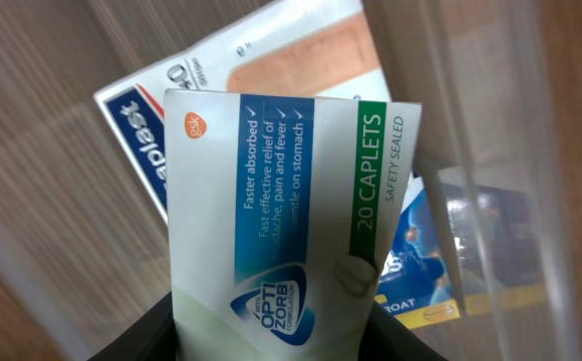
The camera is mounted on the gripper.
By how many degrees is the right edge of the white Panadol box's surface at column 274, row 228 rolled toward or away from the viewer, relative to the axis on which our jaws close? Toward the viewer by 2 deg.
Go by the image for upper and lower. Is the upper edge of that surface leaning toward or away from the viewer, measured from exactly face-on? Toward the viewer.
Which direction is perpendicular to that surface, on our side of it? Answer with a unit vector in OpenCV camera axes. [0.01, 0.17, -0.99]
